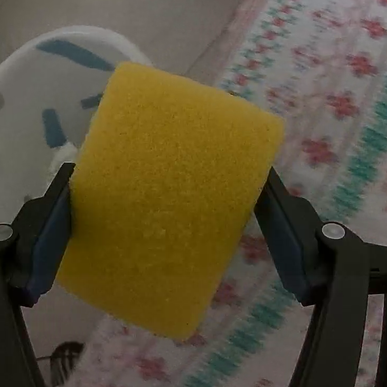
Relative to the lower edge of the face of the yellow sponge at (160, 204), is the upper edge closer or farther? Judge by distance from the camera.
Closer
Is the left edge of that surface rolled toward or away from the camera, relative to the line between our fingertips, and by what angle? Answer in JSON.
{"direction": "away", "degrees": 7}
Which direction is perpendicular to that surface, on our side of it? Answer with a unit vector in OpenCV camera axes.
[-0.03, 0.15, -0.99]
